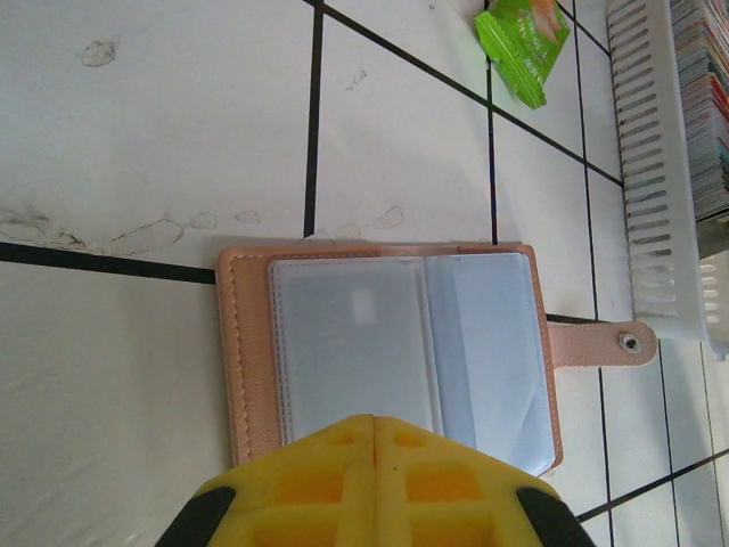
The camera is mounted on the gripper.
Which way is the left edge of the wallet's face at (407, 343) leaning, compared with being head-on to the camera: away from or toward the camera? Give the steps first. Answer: Normal (right, down, forward): x=0.63, y=-0.12, z=-0.77
Result: Toward
